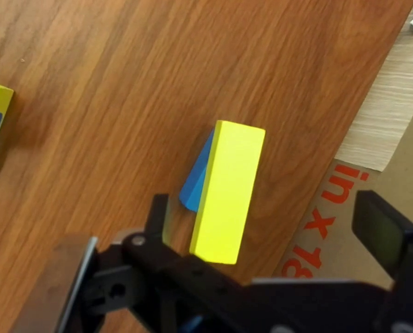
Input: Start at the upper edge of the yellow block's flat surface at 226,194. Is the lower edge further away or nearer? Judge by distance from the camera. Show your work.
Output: Normal (right, down, forward): x=0.22, y=0.14, z=-0.96
Result: further away
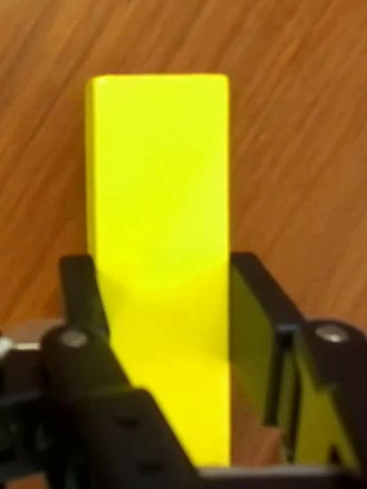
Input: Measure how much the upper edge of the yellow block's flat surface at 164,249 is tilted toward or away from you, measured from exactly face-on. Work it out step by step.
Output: Normal (right, down, forward): x=0.21, y=0.08, z=-0.97
Result: 5 degrees toward me
